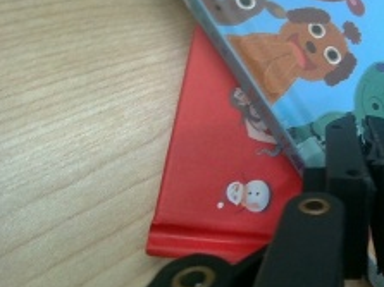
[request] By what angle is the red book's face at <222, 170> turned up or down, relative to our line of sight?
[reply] 8° up
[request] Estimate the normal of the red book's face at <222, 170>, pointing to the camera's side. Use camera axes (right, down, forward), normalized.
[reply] x=0.06, y=-0.21, z=-0.98
